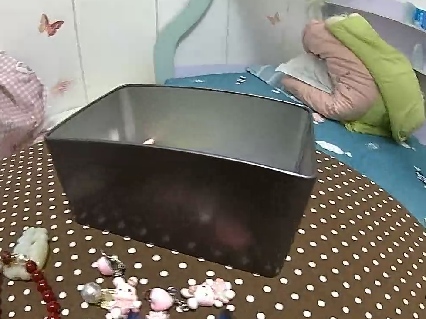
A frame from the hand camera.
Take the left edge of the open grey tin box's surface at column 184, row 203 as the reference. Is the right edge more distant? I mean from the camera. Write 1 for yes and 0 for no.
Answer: 0
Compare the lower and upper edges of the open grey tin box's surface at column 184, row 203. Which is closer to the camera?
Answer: Upper.
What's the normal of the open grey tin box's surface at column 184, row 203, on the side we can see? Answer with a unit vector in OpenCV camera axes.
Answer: x=-0.28, y=0.49, z=-0.83
